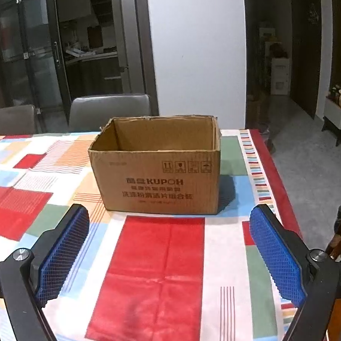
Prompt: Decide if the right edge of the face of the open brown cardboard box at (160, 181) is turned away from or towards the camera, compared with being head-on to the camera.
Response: towards the camera

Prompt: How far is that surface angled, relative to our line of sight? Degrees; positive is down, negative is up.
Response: 40

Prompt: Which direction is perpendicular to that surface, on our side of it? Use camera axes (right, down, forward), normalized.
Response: (-0.13, 0.60, -0.79)

